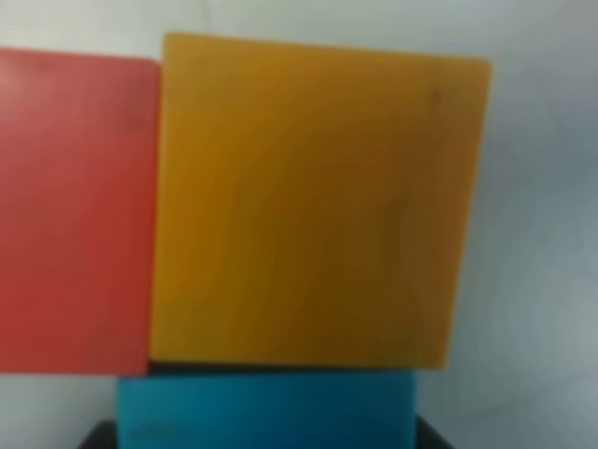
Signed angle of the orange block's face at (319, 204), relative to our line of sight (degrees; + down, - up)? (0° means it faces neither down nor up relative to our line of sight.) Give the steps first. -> Normal (right, down, forward): (0.15, 0.12, -0.98)
Result: 5
